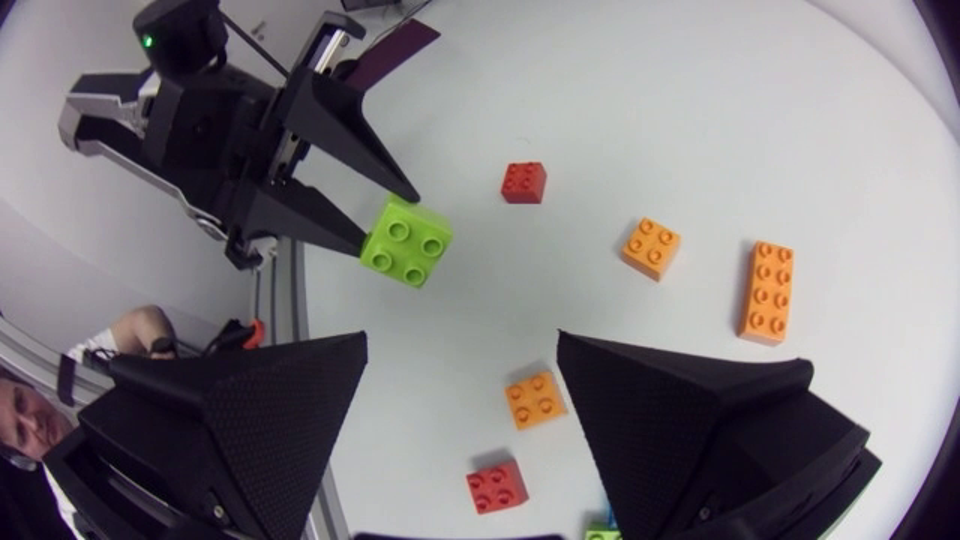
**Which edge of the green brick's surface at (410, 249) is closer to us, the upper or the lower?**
upper

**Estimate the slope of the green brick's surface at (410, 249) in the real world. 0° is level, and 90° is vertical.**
65 degrees

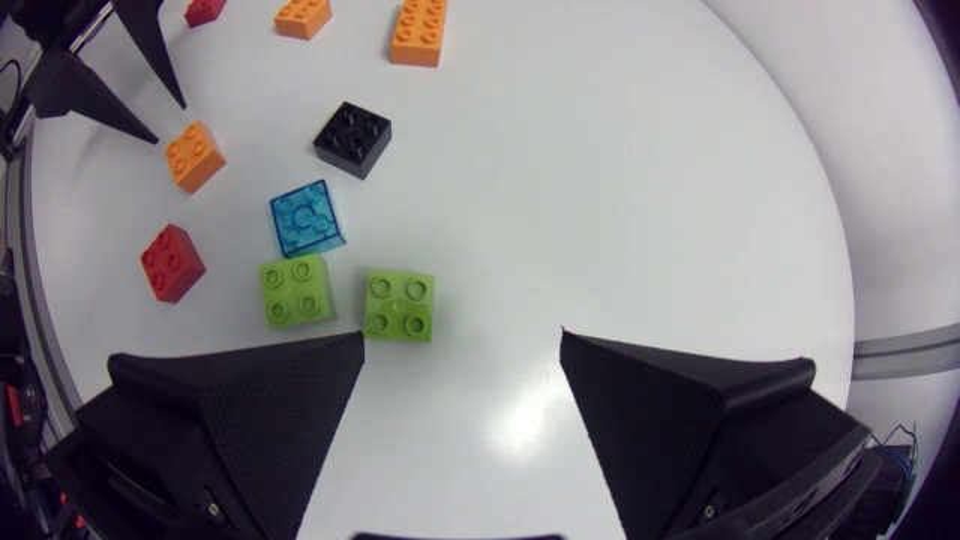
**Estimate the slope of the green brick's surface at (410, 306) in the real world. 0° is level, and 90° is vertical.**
2 degrees

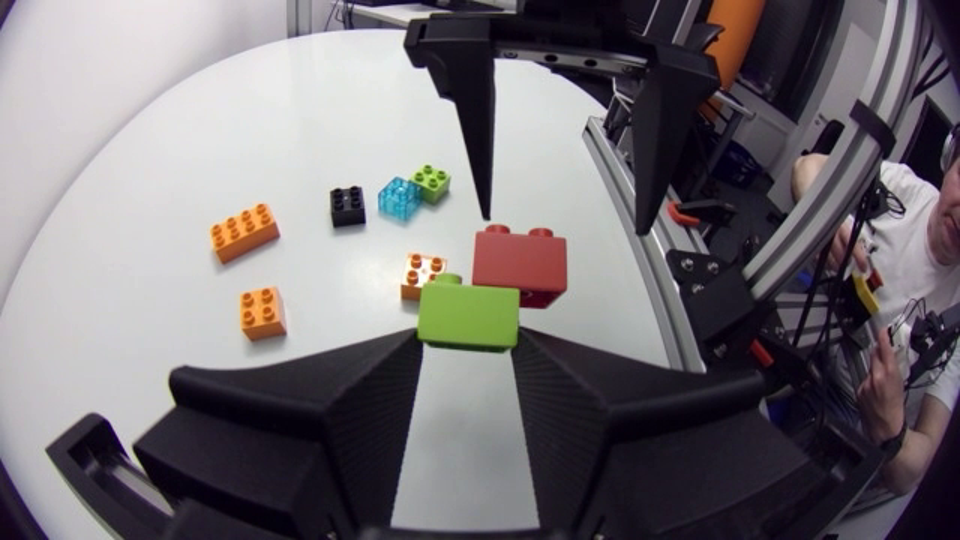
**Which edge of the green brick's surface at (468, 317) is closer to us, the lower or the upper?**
lower

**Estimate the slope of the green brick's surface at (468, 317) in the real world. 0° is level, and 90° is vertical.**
23 degrees

